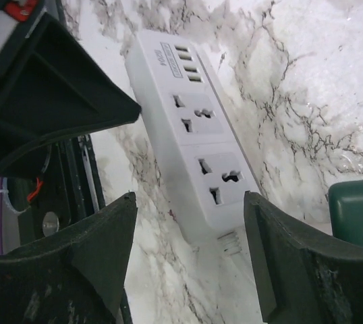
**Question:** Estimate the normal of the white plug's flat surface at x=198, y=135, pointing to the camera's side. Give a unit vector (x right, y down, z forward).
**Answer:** (0.45, -0.46, -0.77)

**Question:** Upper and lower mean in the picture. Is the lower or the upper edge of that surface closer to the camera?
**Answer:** lower

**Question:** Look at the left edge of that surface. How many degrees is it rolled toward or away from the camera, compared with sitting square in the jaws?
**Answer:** 32° toward

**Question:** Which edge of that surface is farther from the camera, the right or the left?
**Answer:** right

